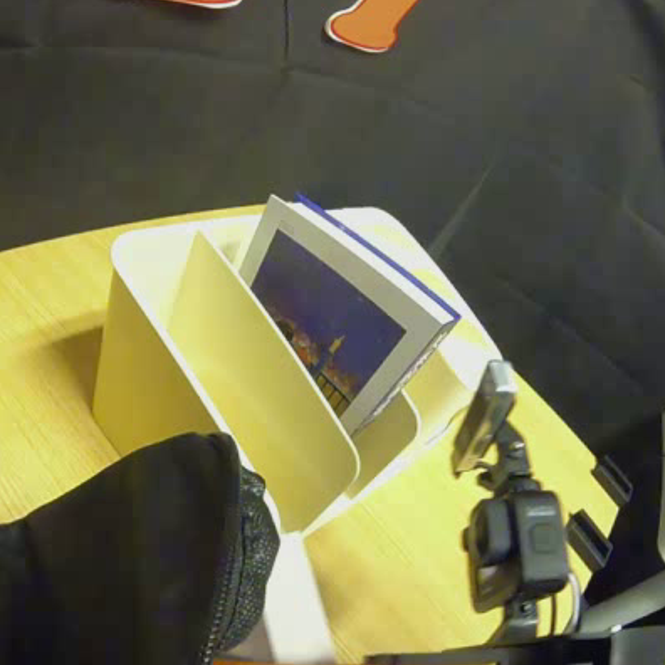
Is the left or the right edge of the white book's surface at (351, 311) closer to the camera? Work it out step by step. Normal (right, down, forward): [-0.57, 0.19, -0.80]
Result: The right edge
